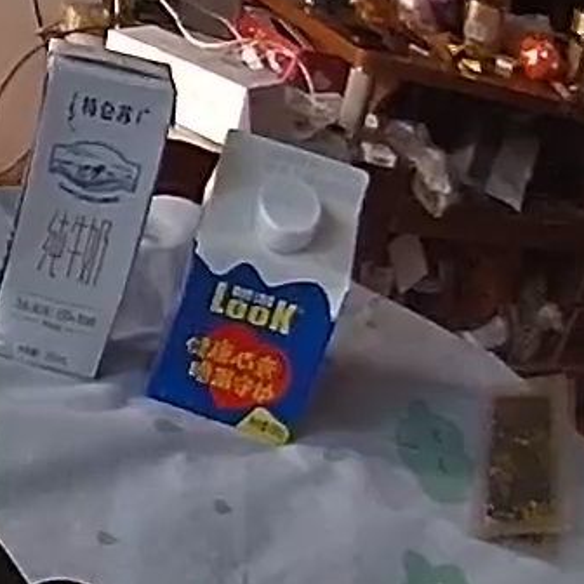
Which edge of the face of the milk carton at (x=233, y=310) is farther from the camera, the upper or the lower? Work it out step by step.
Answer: Normal (right, down, forward): [0.03, 0.38, -0.93]
Result: lower
